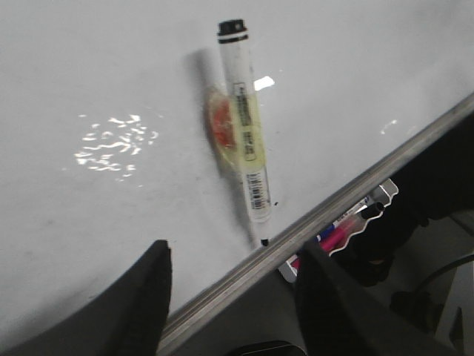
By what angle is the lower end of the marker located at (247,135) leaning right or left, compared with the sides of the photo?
right by 8°
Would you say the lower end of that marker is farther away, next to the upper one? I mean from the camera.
yes
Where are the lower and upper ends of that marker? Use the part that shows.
(263,245) and (231,20)
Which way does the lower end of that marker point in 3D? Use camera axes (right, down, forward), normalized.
(0.15, 0.87, 0.47)
